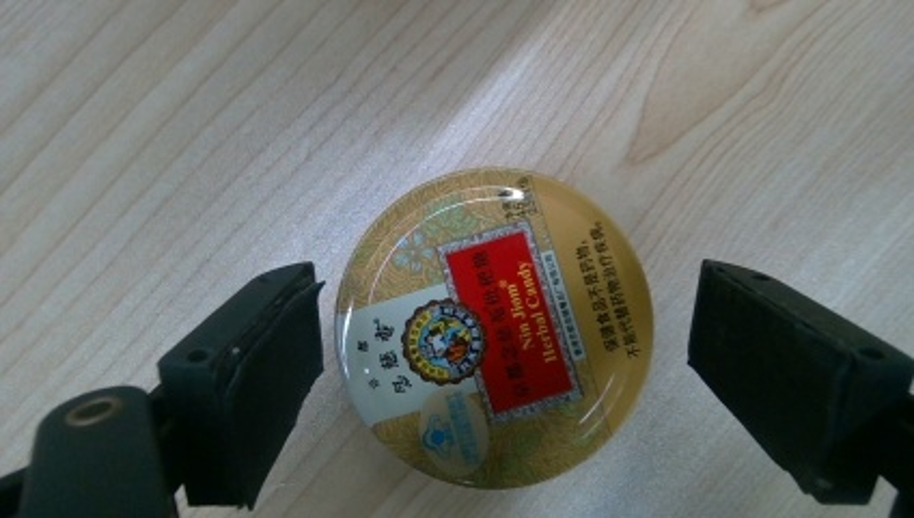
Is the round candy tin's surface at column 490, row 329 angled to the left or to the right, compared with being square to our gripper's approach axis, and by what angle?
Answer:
Right by 1°
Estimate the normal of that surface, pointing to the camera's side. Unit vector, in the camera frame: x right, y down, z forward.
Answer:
x=0.02, y=-0.04, z=-1.00
